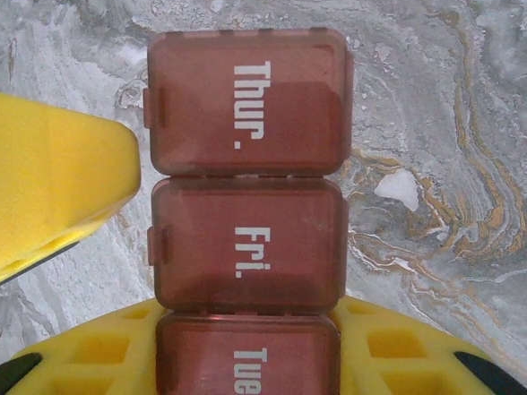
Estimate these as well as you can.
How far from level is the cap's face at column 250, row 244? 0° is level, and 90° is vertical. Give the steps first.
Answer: Normal (right, down, forward): [-0.02, 0.15, -0.99]
Up: [-0.41, -0.12, -0.90]
Result: 28°.
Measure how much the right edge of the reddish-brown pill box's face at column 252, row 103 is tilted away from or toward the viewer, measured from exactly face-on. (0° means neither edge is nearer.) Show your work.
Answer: Normal (right, down, forward): [-0.01, 0.16, -0.99]
Result: 2° toward the viewer.
